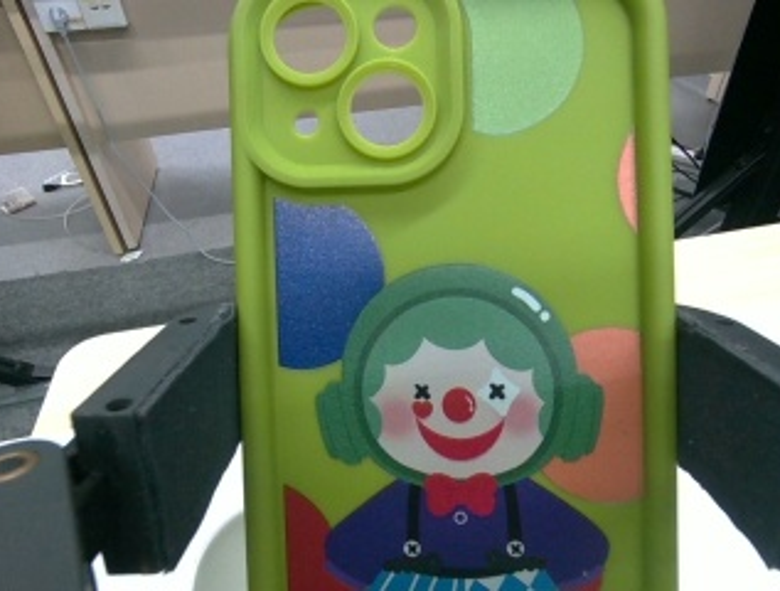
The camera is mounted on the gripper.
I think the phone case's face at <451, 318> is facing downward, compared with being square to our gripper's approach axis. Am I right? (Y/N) N
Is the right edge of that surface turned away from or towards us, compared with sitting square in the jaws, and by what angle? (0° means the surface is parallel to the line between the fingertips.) towards by 2 degrees
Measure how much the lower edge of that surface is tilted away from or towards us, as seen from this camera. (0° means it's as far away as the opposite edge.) away by 3 degrees
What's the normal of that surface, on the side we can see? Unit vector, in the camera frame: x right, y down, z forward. (-0.05, 0.01, -1.00)
